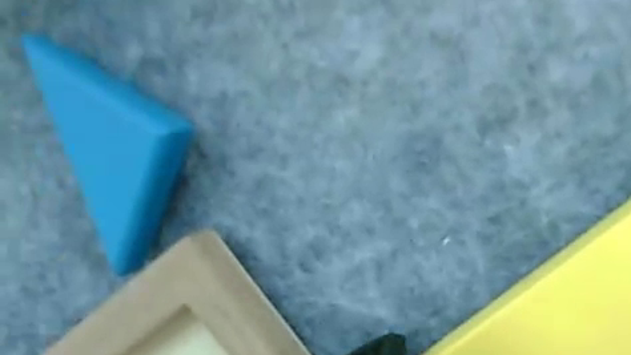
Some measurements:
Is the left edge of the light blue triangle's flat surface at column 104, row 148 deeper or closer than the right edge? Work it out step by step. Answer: Normal (right, down, forward): [-0.45, 0.16, -0.88]
Result: Deeper.
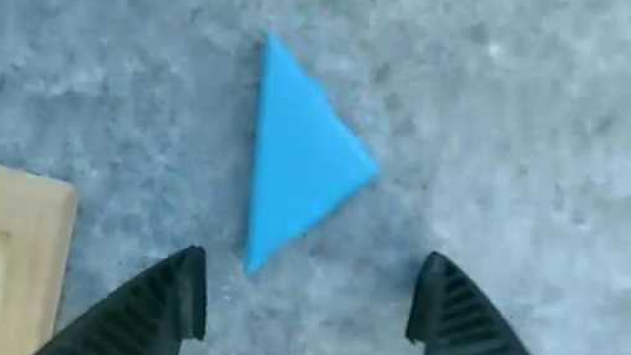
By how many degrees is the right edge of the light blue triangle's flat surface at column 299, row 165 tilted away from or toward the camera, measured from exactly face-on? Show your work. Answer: Normal (right, down, forward): [0.09, 0.15, -0.99]
Result: Away from the camera by 3 degrees.
